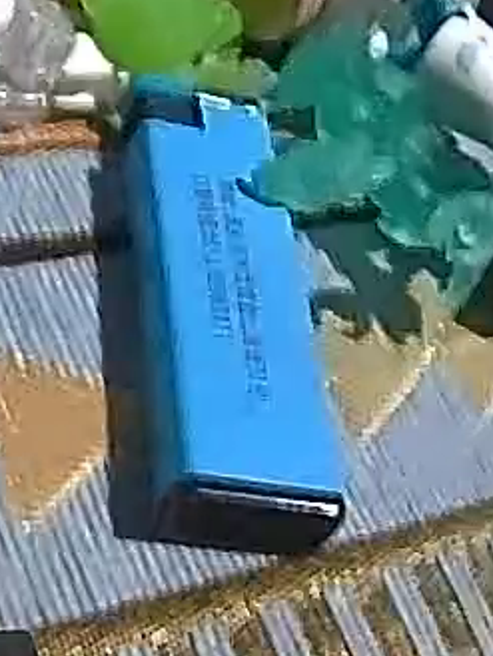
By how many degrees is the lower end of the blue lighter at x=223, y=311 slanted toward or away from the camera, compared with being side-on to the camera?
41 degrees toward the camera

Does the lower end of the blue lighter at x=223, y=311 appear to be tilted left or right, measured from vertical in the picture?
right

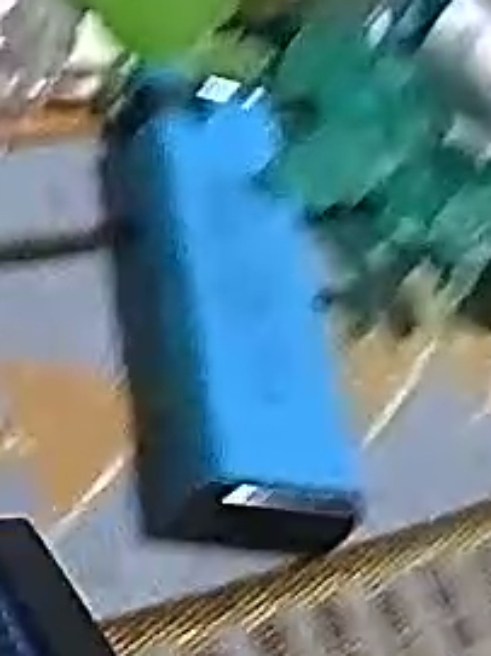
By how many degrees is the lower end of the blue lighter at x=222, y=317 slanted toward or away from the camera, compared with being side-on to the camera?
38 degrees toward the camera

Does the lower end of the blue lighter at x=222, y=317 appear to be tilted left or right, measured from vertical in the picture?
right

